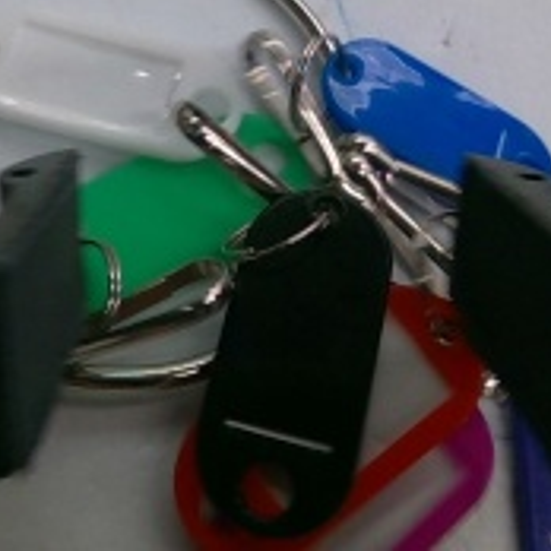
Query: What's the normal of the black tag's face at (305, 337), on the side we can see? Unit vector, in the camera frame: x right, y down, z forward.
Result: (0.03, -0.09, -1.00)
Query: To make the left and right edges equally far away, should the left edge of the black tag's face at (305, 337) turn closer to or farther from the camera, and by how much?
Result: turn it 4 deg farther from the camera
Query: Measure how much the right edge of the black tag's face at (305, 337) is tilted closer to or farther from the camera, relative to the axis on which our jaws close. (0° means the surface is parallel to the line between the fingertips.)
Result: 4 deg closer
